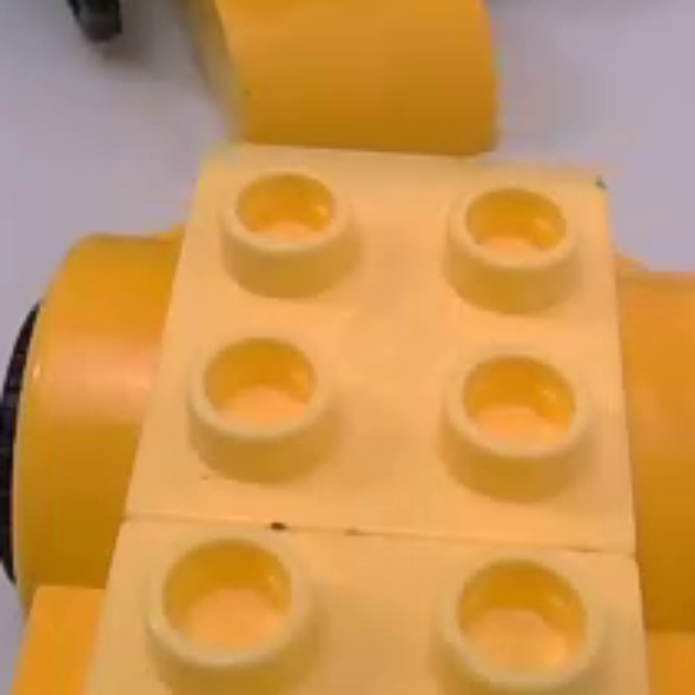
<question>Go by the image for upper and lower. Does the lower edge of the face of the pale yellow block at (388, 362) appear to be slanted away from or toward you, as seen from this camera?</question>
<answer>Toward.</answer>
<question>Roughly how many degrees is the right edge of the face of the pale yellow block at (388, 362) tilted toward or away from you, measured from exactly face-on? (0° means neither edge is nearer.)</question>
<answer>Away by 6°.</answer>
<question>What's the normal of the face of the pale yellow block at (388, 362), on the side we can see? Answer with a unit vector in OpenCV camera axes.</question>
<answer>(0.05, -0.63, -0.78)</answer>
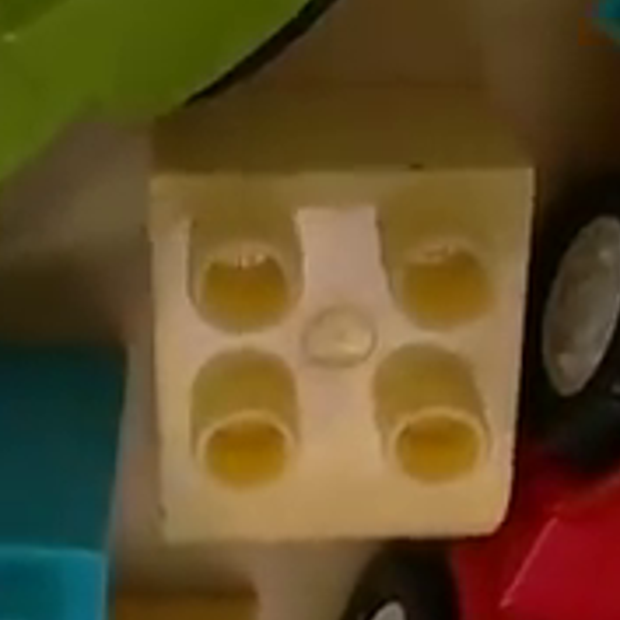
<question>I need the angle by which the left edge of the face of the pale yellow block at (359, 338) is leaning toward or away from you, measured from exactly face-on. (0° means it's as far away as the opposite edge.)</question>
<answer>Toward by 7°.</answer>
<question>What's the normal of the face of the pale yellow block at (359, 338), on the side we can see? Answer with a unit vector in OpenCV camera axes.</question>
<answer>(0.07, 0.51, -0.86)</answer>
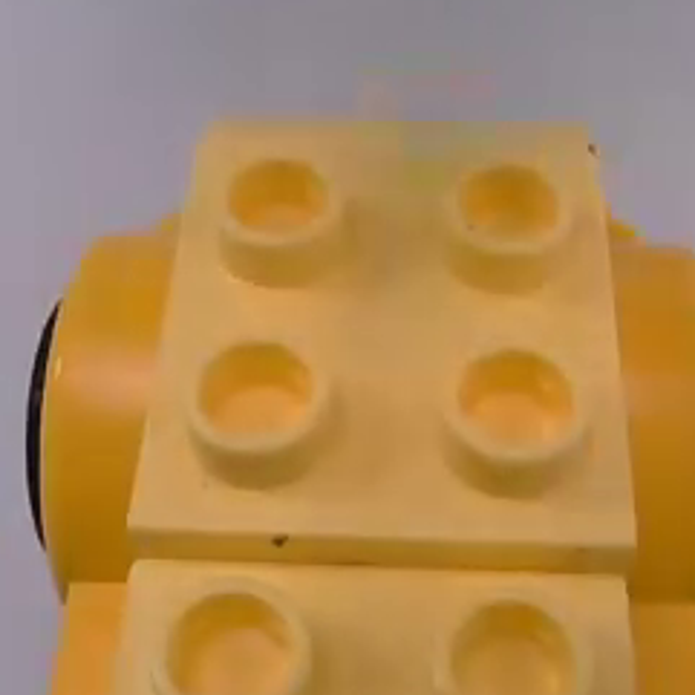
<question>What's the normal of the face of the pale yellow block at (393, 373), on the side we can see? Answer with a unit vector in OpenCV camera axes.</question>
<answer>(-0.02, -0.51, -0.86)</answer>
